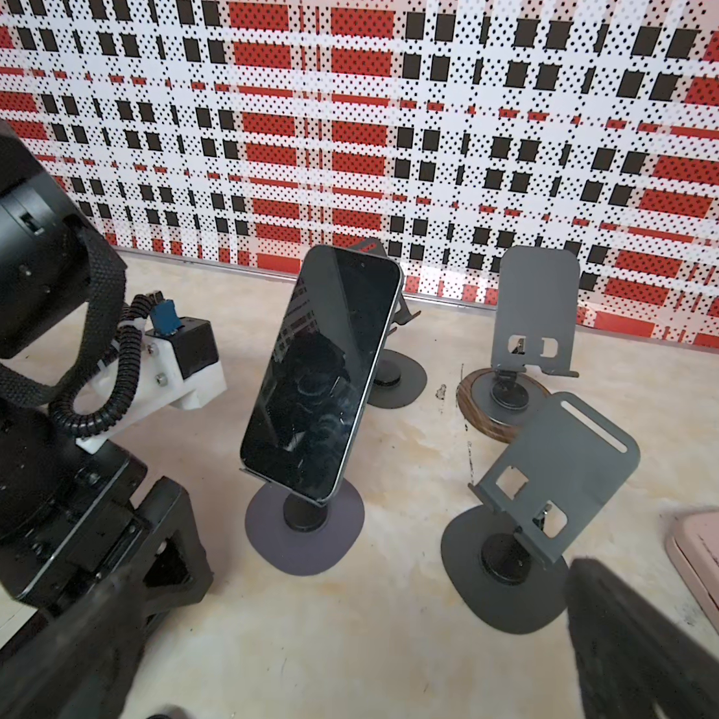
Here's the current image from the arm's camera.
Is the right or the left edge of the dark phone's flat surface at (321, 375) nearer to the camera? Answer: Right
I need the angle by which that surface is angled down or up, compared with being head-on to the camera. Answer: 11° up
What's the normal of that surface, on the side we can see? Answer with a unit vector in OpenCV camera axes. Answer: (-0.31, -0.21, -0.93)
